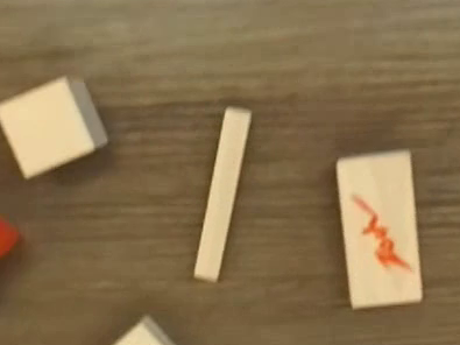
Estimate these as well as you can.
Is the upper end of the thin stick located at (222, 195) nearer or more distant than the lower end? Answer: Nearer
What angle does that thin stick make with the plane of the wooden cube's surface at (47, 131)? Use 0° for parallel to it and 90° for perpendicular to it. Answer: 13 degrees
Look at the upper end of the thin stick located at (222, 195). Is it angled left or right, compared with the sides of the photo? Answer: Right
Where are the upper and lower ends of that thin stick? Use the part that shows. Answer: (239, 107) and (205, 281)
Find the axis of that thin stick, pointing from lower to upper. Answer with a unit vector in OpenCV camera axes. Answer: [0.20, -0.97, -0.12]
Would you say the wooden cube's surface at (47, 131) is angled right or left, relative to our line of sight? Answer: Left
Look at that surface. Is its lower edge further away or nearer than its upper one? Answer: Further away
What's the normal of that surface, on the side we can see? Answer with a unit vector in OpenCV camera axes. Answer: [-0.08, 0.34, -0.94]
